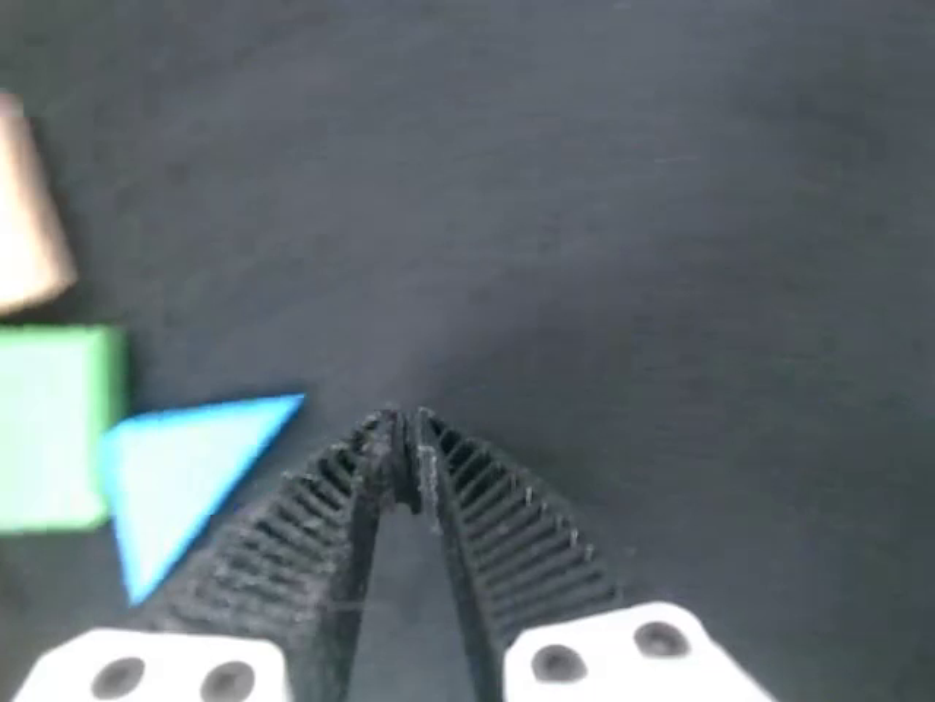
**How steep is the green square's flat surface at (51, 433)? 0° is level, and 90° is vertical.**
4 degrees.

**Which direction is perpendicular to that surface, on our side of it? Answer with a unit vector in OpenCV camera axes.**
[-0.04, 0.03, -1.00]

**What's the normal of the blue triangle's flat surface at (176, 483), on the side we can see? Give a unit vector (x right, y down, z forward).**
[0.05, 0.13, -0.99]

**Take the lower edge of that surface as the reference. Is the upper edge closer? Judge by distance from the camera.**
Yes.

